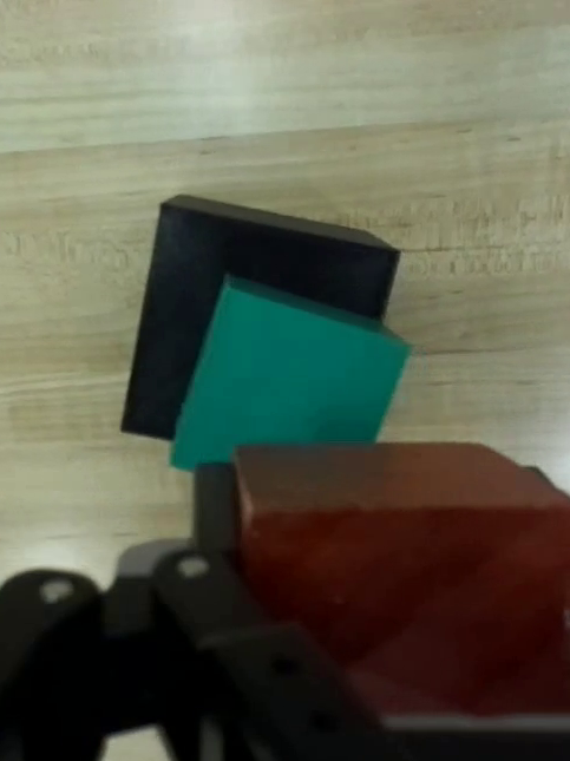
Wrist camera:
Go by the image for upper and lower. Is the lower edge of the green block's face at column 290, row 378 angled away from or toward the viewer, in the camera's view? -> Away from the viewer
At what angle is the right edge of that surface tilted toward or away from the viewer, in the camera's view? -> 3° away from the viewer
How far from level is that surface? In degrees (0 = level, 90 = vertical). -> 3°
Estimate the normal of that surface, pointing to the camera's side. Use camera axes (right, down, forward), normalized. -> x=0.05, y=0.19, z=-0.98
